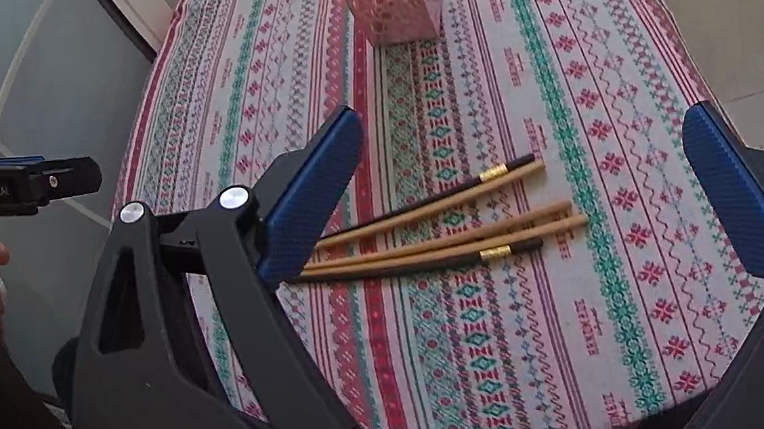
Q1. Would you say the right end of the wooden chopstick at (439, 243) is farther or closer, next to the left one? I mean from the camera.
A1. closer

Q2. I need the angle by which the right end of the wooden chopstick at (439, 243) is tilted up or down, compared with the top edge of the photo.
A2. up by 14°

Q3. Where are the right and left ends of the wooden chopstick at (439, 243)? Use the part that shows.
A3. (571, 203) and (304, 268)

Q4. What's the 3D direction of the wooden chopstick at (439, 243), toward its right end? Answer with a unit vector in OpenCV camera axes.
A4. x=0.91, y=-0.25, z=-0.34

